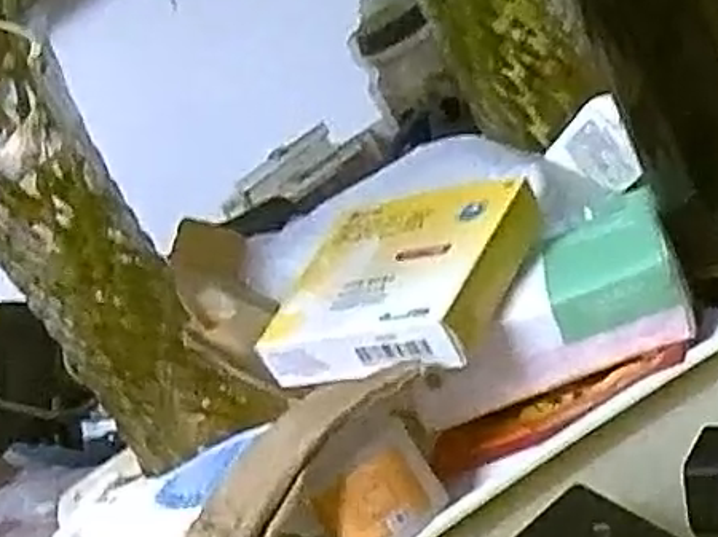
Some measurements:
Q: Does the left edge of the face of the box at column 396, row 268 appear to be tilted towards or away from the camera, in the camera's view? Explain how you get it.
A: Normal (right, down, forward): x=-0.48, y=-0.74, z=-0.47
Result: away
